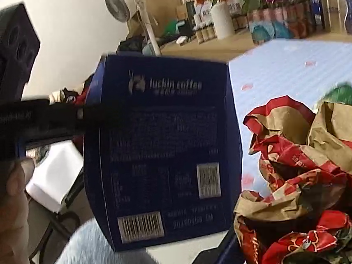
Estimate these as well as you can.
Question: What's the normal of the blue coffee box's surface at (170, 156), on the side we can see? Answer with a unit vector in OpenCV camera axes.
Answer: [0.21, -0.07, -0.98]

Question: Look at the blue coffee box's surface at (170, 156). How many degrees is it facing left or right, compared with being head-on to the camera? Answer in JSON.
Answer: {"direction": "right", "degrees": 11}

